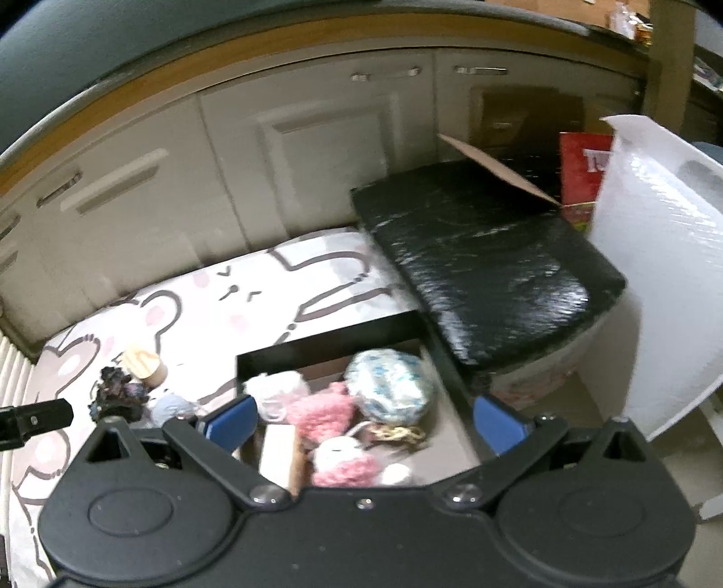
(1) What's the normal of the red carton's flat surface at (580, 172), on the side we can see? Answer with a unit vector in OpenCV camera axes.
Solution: x=0.16, y=0.30, z=-0.94
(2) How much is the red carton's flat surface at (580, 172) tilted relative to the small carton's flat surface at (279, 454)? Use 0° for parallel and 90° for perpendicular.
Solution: 66 degrees
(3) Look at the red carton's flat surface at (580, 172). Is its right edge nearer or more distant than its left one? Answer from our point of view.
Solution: more distant
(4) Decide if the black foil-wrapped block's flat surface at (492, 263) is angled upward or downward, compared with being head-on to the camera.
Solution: up
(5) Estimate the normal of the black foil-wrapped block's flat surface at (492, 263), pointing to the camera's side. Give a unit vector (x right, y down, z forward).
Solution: x=-0.19, y=-0.64, z=-0.75
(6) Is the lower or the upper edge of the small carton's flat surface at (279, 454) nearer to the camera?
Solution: lower
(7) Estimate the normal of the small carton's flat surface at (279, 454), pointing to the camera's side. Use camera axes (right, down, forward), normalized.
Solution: x=0.03, y=-0.75, z=-0.66
